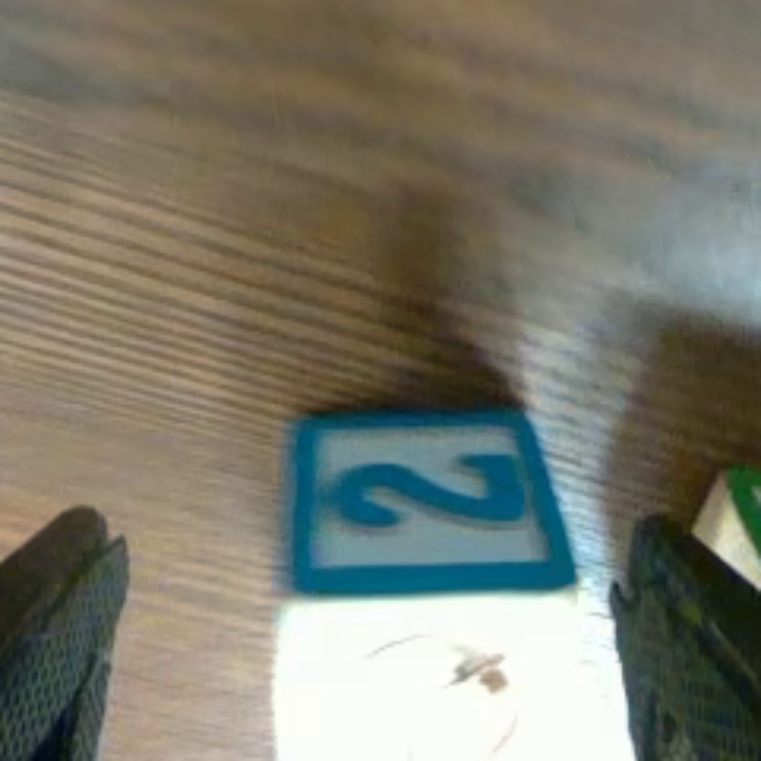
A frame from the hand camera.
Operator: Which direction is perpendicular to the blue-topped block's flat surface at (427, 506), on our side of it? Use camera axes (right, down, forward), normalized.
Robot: [0.01, -0.78, -0.63]
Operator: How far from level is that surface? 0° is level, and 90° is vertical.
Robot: 84°.
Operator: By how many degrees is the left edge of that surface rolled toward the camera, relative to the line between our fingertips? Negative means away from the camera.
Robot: 0
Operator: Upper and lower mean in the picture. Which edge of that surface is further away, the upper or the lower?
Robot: Upper.
